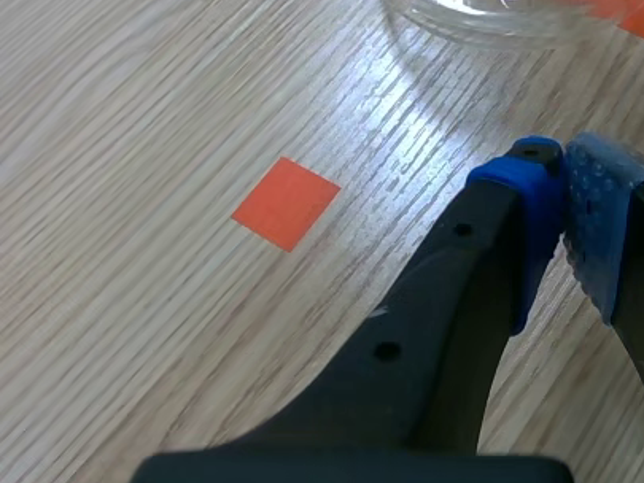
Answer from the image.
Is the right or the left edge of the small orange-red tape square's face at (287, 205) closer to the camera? the right edge
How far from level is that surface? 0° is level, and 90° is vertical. 0°
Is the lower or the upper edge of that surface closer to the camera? the lower edge
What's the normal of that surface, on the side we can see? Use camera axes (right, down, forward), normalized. (-0.34, -0.33, -0.88)
